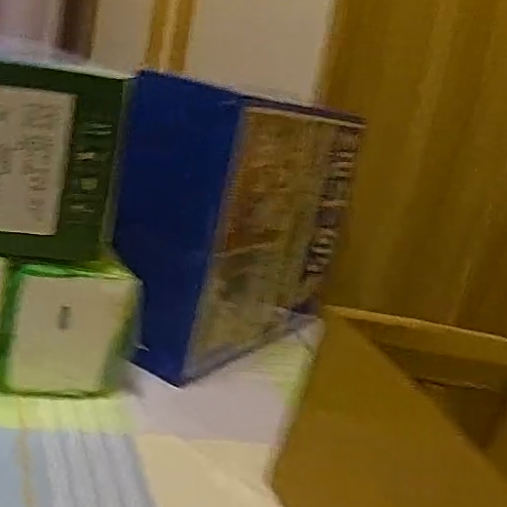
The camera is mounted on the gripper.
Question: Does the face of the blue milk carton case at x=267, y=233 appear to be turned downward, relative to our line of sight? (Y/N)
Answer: Y

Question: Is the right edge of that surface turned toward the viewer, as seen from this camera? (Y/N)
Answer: N

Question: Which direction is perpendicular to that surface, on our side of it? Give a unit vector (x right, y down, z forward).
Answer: (0.86, 0.34, -0.38)

